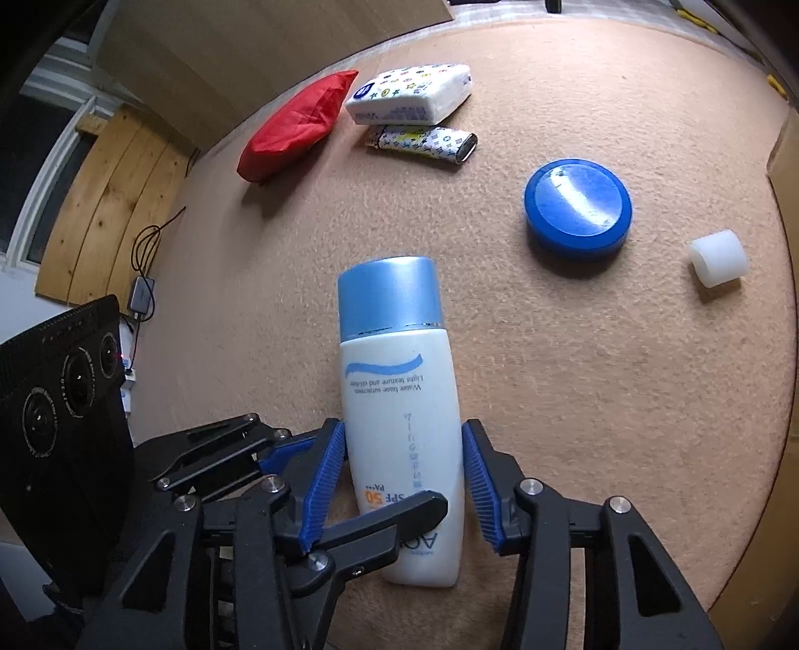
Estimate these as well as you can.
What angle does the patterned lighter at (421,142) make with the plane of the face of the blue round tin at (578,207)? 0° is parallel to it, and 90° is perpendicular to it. 2°
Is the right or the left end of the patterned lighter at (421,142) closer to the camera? right
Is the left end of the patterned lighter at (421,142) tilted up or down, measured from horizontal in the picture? up
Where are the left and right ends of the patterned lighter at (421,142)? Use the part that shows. (366,135) and (476,152)
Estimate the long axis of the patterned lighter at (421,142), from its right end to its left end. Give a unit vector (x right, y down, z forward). (-0.68, -0.49, 0.55)
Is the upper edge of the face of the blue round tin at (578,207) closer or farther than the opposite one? farther
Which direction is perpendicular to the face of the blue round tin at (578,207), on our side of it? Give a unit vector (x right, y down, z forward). (-0.48, -0.21, -0.85)
